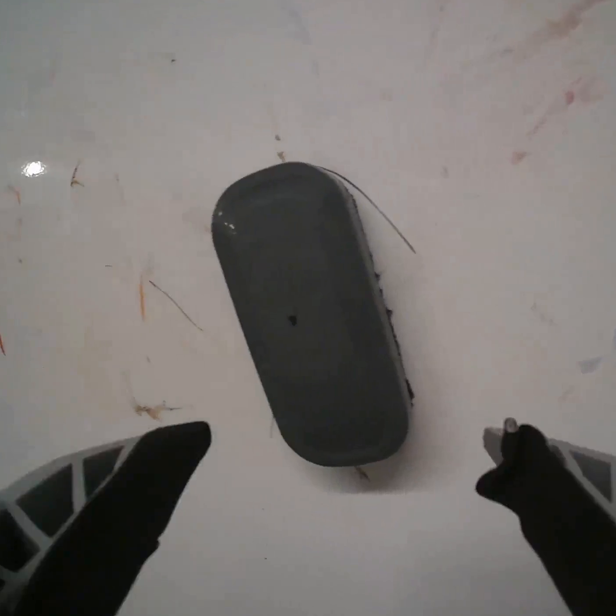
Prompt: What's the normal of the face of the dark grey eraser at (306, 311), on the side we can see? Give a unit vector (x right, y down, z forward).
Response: (-0.35, 0.23, -0.91)

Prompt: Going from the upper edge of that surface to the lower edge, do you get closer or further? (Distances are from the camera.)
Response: further

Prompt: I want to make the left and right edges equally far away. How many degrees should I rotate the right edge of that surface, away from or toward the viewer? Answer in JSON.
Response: {"turn": "away", "degrees": 21}

